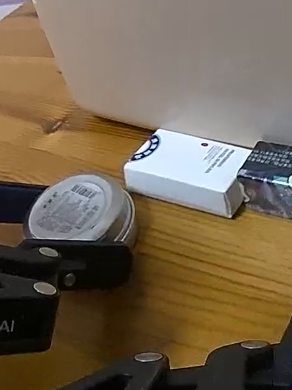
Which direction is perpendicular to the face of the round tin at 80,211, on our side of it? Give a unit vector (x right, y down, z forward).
x=-0.25, y=-0.67, z=-0.70
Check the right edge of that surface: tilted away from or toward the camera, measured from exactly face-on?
toward the camera
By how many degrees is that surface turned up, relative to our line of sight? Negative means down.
43
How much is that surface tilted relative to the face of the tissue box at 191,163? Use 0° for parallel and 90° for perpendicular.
5°
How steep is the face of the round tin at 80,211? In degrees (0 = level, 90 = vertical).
4°
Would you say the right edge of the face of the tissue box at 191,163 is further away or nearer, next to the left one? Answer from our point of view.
nearer
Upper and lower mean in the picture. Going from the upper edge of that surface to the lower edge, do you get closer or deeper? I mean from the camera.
closer
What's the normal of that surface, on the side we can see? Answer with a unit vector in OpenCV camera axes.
x=-0.31, y=-0.71, z=-0.64
